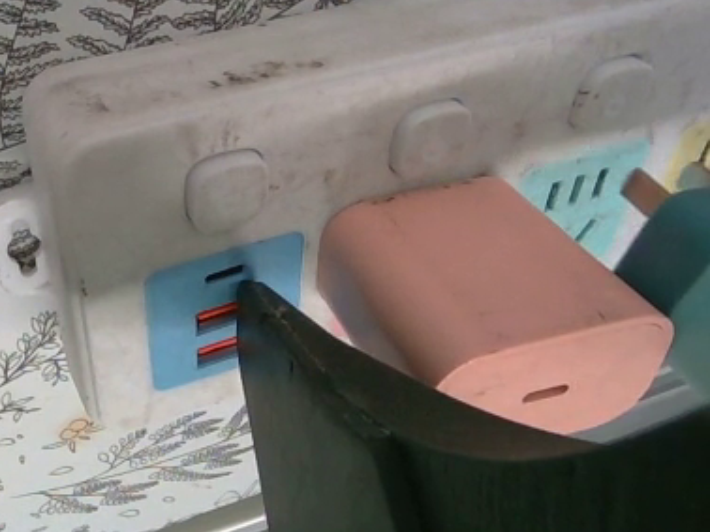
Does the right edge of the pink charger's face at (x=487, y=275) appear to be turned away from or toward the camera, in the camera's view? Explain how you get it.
Normal (right, down, forward): [0.10, -0.75, -0.66]
Result: Away.
